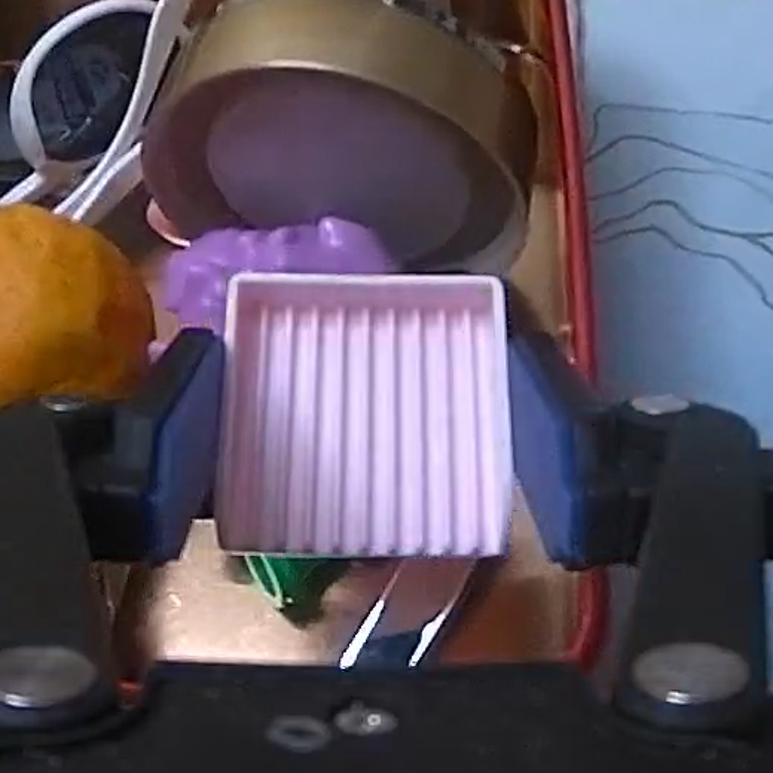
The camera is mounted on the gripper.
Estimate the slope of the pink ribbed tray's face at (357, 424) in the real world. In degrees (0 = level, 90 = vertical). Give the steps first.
Normal (right, down, forward): (0.05, -0.37, -0.93)
Up: (-0.10, -0.46, -0.88)
Result: 10 degrees
